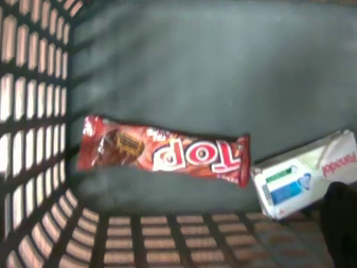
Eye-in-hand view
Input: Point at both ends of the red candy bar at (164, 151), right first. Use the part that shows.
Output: (249, 163) and (81, 139)
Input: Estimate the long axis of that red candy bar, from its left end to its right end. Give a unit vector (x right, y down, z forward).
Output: (0.98, 0.14, 0.13)
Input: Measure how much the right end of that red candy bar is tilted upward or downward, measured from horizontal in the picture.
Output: 8° down
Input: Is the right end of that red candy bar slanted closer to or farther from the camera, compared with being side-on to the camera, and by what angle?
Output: 6° farther
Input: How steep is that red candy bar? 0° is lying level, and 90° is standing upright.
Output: 3°
